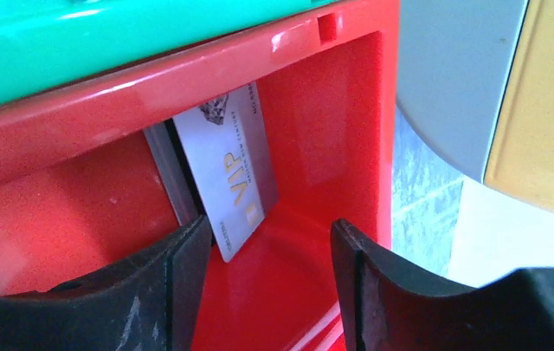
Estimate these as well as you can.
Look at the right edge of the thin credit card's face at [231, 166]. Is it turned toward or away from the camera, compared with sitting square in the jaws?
away from the camera
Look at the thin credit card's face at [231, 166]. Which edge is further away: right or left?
the right edge
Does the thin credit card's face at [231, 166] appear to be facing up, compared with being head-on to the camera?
no
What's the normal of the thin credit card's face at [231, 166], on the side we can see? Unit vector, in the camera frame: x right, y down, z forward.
(0.72, 0.28, -0.63)
